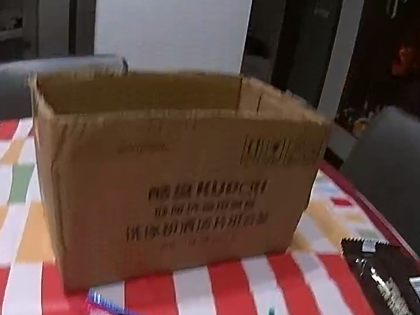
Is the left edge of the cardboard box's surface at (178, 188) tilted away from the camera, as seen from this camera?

No.

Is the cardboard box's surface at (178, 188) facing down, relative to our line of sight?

Yes.

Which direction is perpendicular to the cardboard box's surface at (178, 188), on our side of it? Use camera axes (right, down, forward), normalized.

(0.44, 0.45, -0.78)

